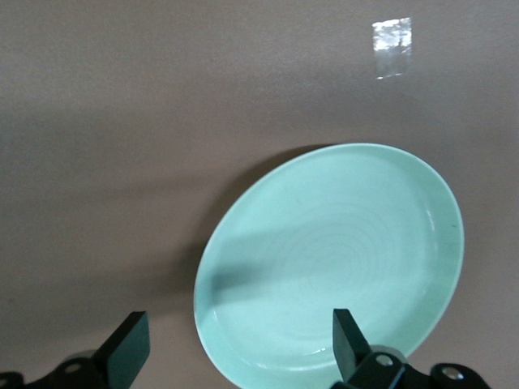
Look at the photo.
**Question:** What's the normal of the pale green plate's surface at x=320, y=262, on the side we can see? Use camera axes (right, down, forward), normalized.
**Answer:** [0.23, 0.29, -0.93]

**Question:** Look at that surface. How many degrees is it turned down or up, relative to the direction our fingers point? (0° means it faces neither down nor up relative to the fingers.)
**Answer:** down by 13 degrees

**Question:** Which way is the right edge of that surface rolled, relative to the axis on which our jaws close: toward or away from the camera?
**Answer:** away

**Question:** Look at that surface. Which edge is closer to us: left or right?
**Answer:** left

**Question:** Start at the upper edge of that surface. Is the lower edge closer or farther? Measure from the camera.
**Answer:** farther

